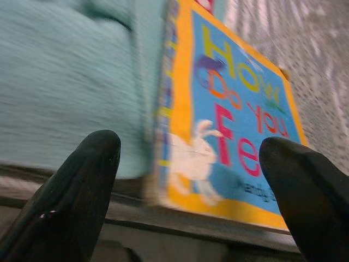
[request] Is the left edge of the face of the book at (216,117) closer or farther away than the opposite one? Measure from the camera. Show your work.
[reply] Normal (right, down, forward): [0.57, -0.37, -0.73]
Result: Closer.
